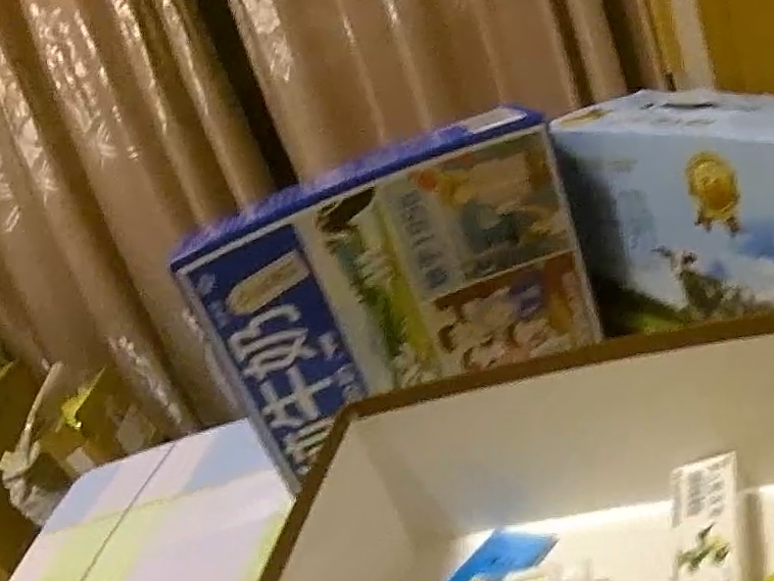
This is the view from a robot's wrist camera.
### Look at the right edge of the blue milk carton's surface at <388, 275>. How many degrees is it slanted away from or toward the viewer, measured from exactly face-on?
away by 6 degrees

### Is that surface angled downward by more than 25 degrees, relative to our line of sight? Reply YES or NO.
NO

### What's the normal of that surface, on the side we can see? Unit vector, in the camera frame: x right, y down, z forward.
[0.10, 0.29, -0.95]

